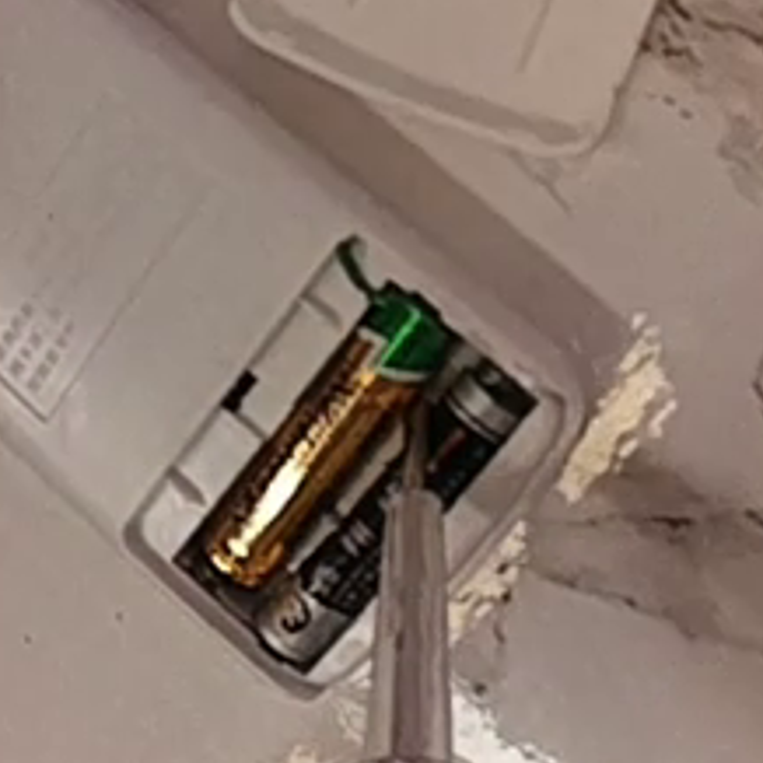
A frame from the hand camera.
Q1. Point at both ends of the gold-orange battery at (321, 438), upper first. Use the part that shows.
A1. (427, 305) and (215, 569)

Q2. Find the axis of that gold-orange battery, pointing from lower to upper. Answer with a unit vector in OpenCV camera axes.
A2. x=0.60, y=-0.75, z=-0.26

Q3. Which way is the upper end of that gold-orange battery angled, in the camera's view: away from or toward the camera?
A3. toward the camera

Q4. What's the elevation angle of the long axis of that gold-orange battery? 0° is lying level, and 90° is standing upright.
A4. 0 deg

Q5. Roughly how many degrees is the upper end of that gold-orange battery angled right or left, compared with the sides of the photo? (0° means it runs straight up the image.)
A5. 39 deg right

